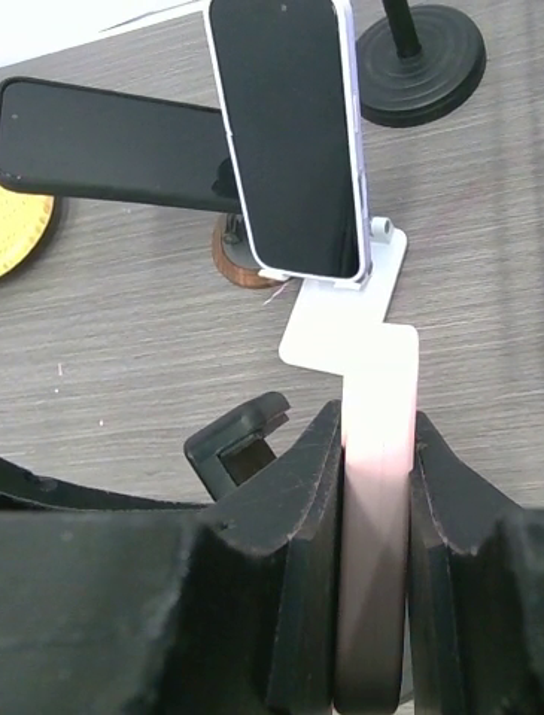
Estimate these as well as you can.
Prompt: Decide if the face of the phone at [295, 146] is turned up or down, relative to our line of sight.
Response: down

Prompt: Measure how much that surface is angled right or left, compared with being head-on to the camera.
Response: left by 30°

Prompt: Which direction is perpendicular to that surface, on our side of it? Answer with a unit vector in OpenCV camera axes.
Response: [-0.50, 0.56, -0.66]

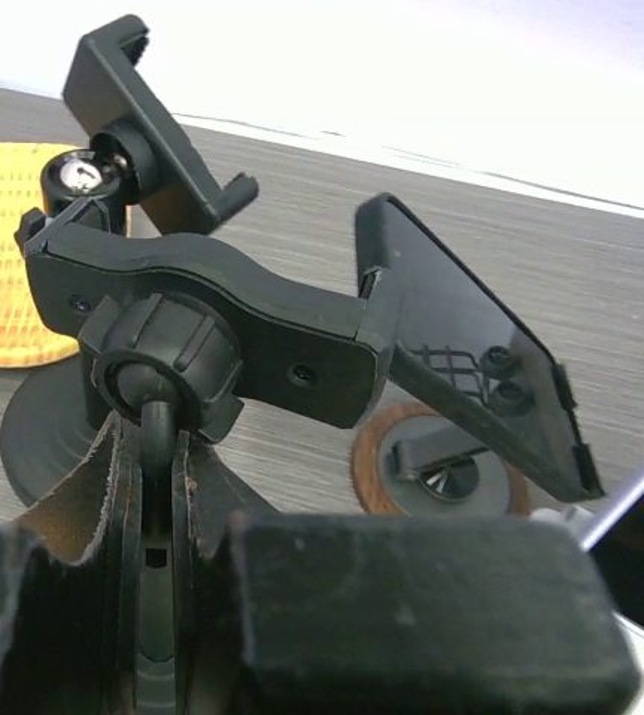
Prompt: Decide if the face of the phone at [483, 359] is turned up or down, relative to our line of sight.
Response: up

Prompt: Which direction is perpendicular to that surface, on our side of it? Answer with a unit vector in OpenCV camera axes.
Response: [0.78, -0.35, -0.51]

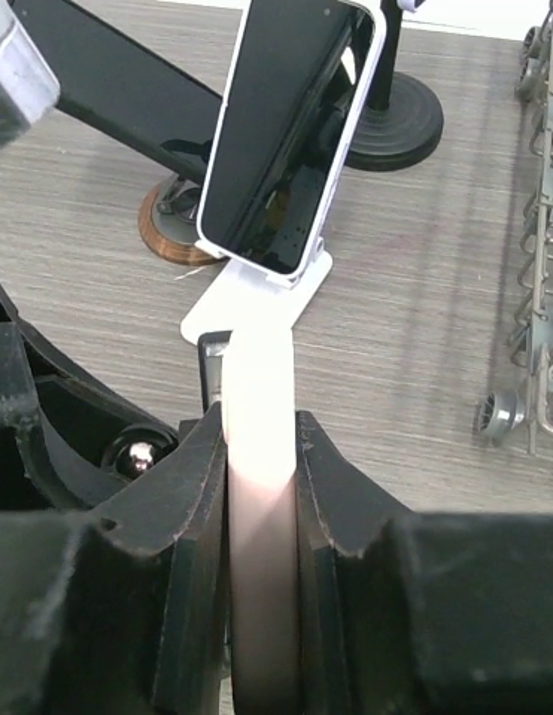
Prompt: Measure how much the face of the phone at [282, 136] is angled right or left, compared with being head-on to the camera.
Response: left by 24°

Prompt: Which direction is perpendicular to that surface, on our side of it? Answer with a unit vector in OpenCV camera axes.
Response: [-0.41, 0.37, -0.84]

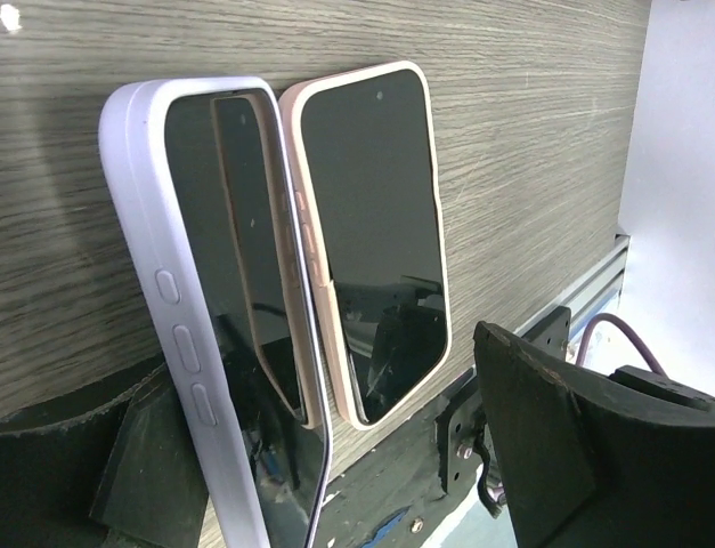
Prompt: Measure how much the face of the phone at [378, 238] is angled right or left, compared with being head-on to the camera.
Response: right by 50°

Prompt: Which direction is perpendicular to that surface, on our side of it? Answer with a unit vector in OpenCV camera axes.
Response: [0.72, 0.21, -0.66]

